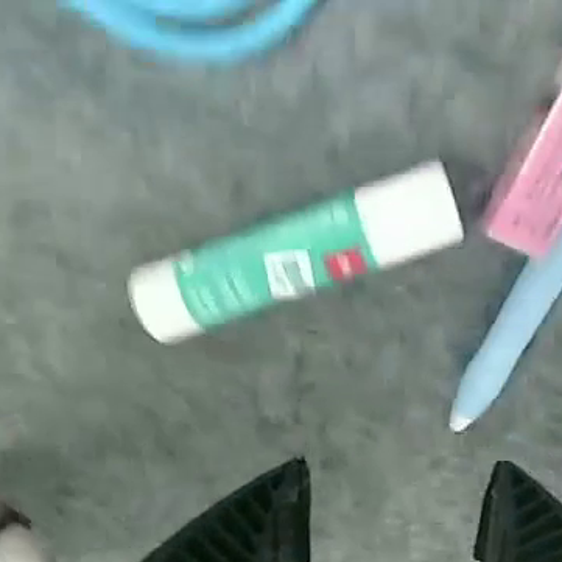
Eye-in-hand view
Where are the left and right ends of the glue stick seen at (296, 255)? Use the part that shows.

(136, 314) and (453, 196)

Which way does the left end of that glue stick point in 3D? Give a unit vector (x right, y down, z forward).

x=-0.92, y=0.35, z=0.19

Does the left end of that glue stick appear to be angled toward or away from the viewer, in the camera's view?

away

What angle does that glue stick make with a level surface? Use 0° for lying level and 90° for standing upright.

1 degree

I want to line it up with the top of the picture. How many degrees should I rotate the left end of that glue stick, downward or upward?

turn it up by 21 degrees

